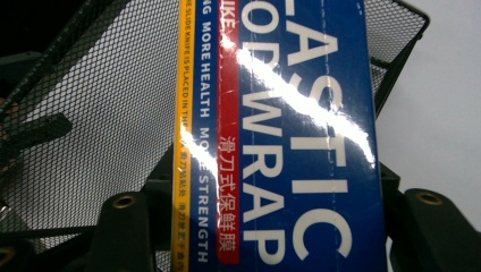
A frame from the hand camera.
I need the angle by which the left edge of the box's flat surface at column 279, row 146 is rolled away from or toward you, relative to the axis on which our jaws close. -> 1° away from me
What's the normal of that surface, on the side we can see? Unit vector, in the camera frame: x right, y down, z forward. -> x=0.00, y=-0.16, z=-0.99
